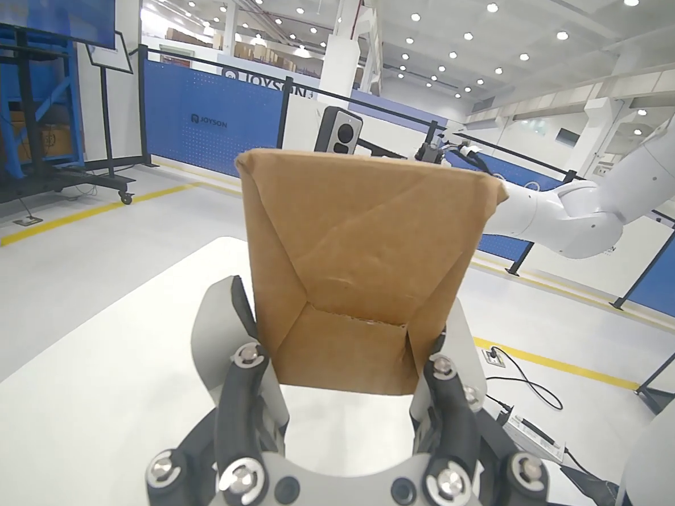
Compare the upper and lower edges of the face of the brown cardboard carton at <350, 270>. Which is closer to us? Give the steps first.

Normal (right, down, forward): x=-0.05, y=0.33, z=-0.94
Result: upper

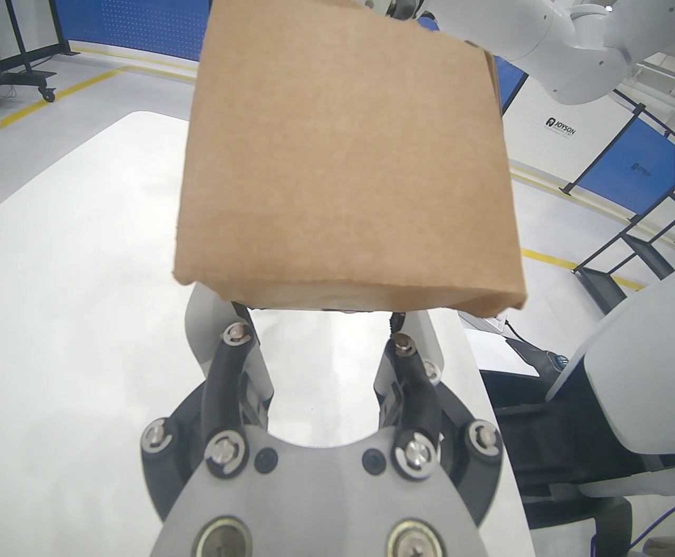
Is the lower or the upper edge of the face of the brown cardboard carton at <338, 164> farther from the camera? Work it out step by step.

Normal (right, down, forward): x=0.17, y=-0.16, z=-0.97
Result: upper

